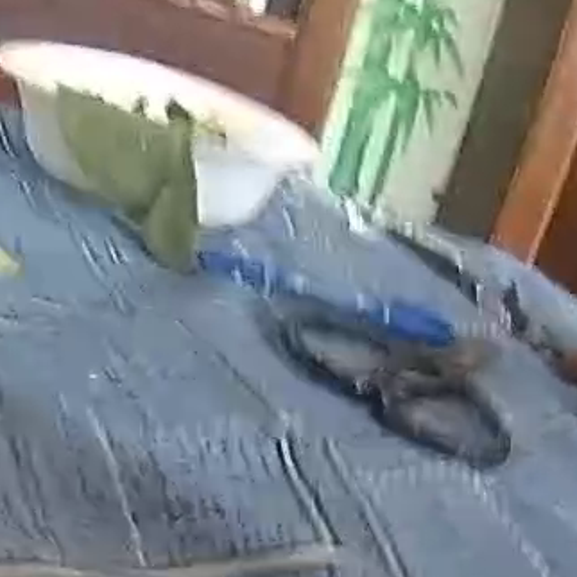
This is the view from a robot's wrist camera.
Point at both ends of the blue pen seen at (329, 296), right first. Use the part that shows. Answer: (457, 341) and (198, 258)
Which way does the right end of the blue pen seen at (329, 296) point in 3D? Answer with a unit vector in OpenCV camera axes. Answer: [0.85, 0.21, 0.48]
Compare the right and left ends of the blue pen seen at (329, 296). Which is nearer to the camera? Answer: left
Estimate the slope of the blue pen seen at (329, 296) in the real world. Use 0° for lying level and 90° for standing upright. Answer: 1°
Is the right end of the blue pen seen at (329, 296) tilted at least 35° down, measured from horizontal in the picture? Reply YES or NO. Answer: NO
